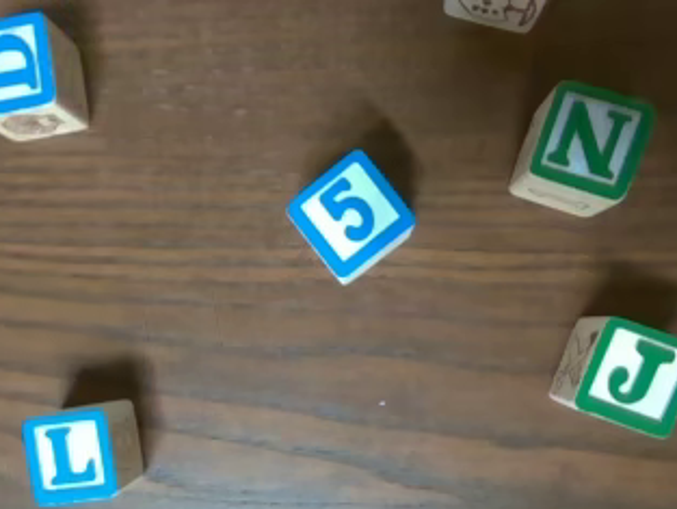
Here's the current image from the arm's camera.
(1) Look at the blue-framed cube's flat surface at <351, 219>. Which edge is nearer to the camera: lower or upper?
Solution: Lower.
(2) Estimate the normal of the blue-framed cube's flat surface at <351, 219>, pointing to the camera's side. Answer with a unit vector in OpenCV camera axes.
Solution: (-0.03, -0.12, -0.99)
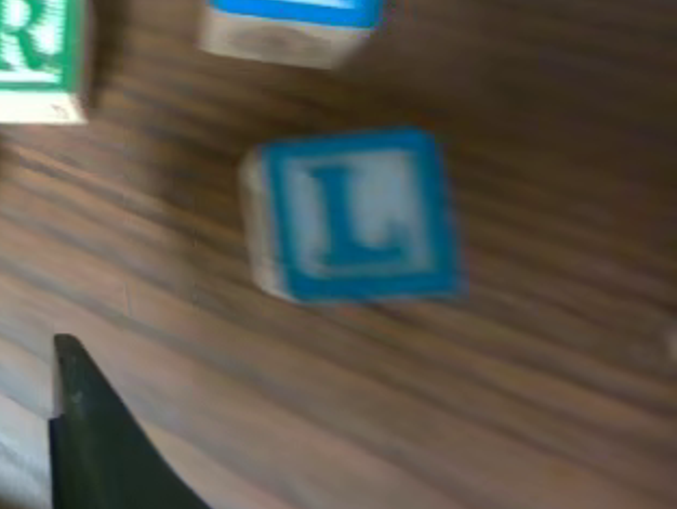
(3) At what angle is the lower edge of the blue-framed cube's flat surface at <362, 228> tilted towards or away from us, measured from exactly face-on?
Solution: 2° towards.
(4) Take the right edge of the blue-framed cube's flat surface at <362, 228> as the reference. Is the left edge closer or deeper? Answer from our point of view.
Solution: Closer.
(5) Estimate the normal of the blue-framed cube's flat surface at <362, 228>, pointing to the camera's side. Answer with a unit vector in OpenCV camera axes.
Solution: (0.20, -0.01, -0.98)
